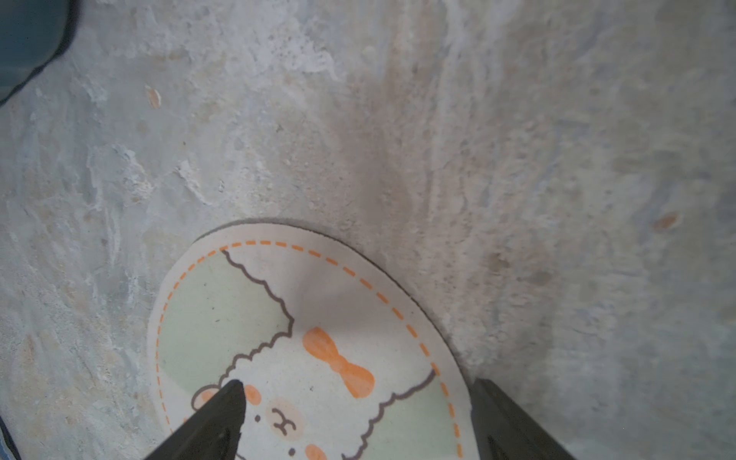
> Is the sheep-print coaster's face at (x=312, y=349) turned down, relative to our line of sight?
yes
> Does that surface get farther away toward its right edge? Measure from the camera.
no
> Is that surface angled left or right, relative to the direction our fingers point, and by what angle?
18 degrees left
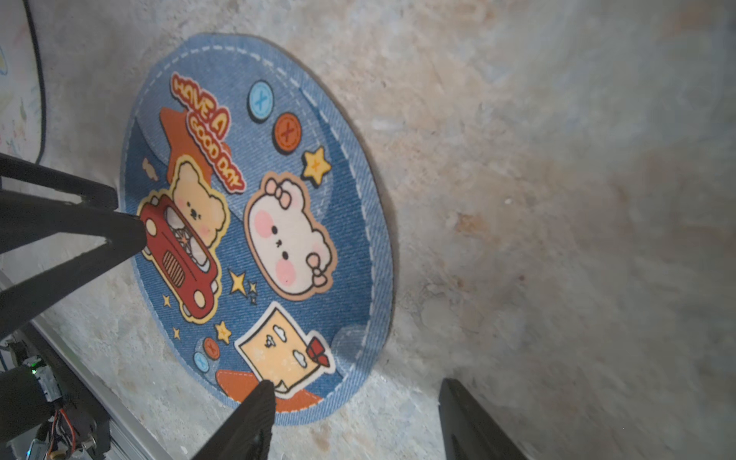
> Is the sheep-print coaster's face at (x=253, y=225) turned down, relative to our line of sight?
yes
